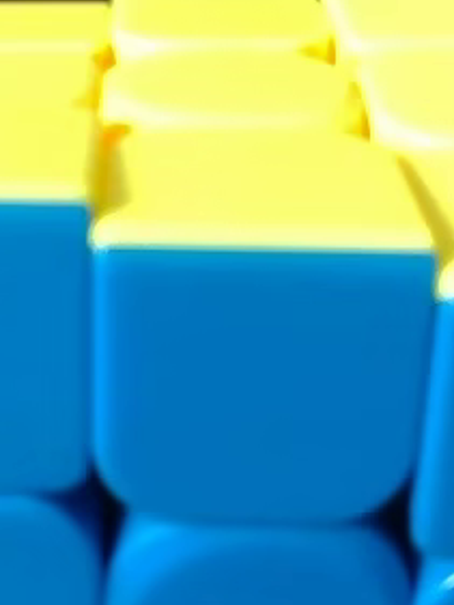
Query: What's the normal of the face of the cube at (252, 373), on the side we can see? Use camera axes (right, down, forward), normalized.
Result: [0.02, 0.48, -0.88]
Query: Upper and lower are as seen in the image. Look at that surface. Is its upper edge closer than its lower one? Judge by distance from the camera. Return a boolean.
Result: true
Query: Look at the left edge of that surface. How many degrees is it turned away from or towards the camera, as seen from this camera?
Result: 2° towards the camera
